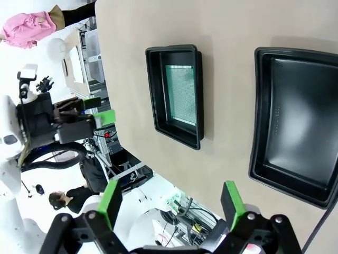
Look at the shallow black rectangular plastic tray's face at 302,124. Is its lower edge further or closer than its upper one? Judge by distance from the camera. Further.
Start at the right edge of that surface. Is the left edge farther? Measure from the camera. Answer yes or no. Yes.
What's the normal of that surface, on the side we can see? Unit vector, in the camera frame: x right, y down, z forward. (-0.75, 0.33, -0.57)
